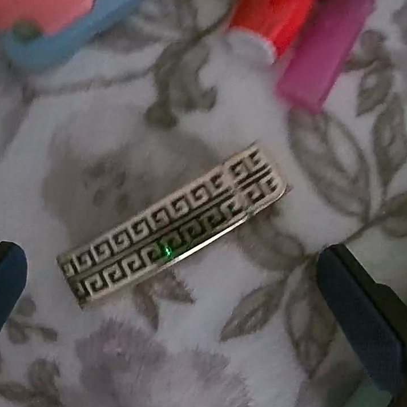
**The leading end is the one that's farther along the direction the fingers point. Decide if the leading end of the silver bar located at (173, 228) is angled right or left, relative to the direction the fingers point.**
Right

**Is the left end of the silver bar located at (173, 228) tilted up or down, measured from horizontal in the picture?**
Down

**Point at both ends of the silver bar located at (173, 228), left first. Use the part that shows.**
(68, 285) and (275, 165)

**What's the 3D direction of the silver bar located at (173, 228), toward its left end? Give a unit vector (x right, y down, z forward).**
[-0.84, 0.51, -0.19]

